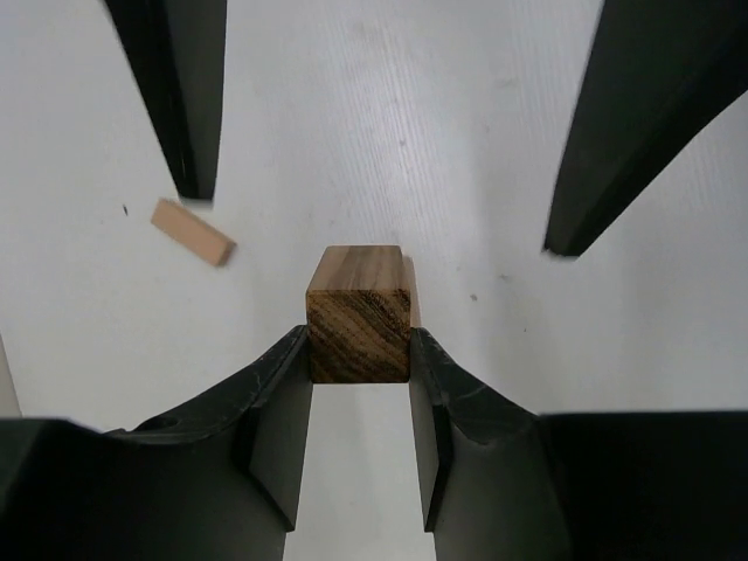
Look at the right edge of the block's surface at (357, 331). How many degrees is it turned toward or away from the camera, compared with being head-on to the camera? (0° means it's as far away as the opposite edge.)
4° toward.
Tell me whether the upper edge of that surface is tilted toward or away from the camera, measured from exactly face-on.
Toward.
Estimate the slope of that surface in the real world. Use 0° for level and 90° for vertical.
17°.
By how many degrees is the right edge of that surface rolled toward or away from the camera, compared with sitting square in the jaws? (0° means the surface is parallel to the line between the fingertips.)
1° toward.
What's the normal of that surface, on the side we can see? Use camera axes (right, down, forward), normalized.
x=-0.03, y=0.30, z=-0.95
